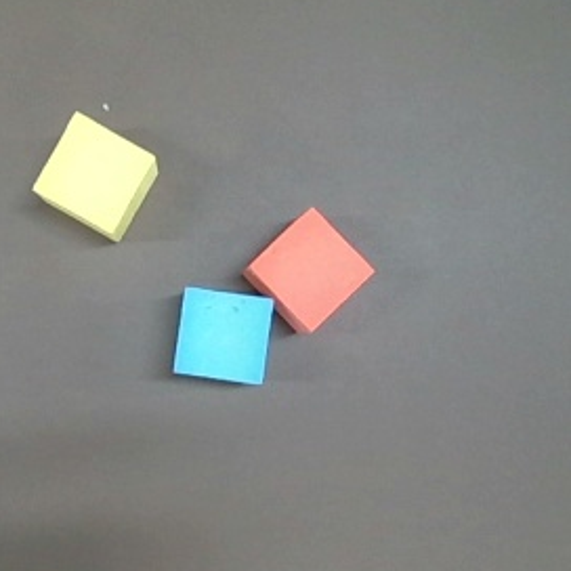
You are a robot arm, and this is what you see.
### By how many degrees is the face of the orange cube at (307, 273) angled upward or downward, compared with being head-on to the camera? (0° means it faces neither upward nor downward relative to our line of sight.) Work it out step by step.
Normal (right, down, forward): [0.11, -0.05, -0.99]
Result: 4° up

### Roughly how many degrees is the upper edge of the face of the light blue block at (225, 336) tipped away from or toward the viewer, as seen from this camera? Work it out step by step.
Normal (right, down, forward): [0.08, -0.06, -1.00]
Result: 0°

